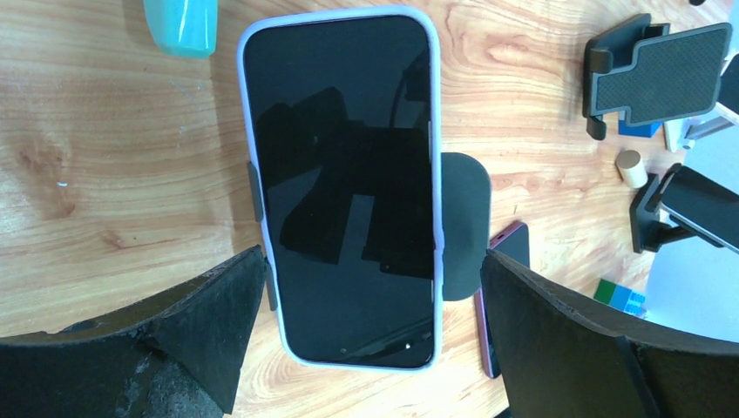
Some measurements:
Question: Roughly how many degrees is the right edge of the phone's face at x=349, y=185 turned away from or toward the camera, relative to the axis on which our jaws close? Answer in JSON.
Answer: {"direction": "toward", "degrees": 6}

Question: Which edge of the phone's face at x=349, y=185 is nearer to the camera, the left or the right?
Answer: Right.

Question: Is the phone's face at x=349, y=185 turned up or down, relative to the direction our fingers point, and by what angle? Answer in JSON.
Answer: {"direction": "up", "degrees": 32}

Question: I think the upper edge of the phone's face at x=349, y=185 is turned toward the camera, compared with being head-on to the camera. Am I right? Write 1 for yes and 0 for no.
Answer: 1

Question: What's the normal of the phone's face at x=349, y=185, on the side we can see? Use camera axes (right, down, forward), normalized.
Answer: [-0.12, 0.31, -0.94]

